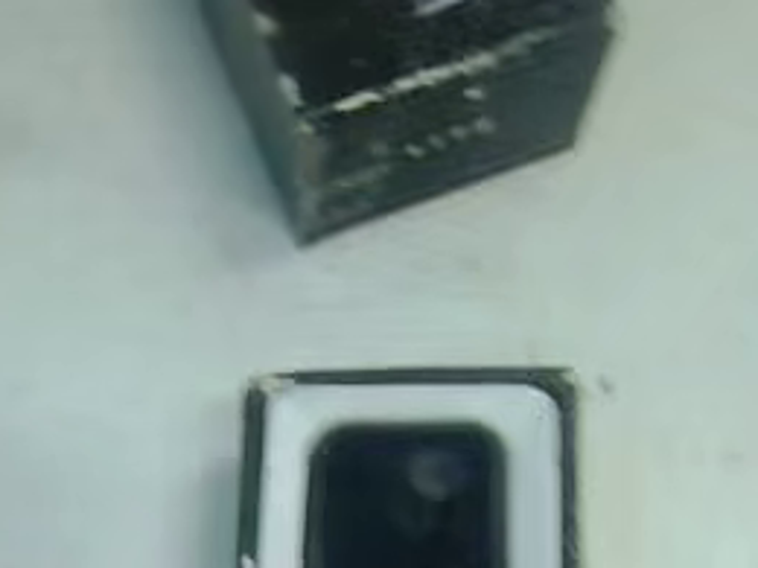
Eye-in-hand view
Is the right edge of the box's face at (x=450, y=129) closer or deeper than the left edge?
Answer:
Deeper.
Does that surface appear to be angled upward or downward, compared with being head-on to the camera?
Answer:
Down.
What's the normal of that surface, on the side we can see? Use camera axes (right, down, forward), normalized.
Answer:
(0.41, 0.70, -0.58)
